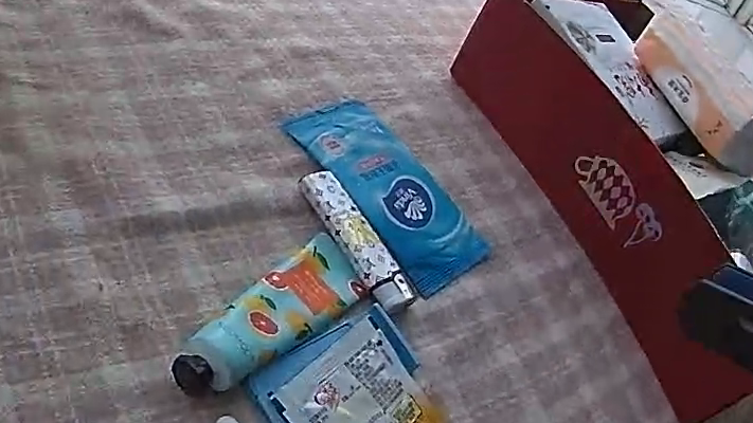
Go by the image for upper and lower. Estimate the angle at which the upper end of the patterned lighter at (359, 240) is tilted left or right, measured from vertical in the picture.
Left by 34°.

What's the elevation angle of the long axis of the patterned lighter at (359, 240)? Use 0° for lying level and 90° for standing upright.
0°.

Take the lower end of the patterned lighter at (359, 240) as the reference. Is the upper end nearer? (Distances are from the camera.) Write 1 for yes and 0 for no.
0

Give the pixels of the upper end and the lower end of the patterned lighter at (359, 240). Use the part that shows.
(311, 171) and (404, 310)

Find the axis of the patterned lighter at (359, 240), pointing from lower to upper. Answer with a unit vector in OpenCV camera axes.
(-0.55, -0.76, 0.35)

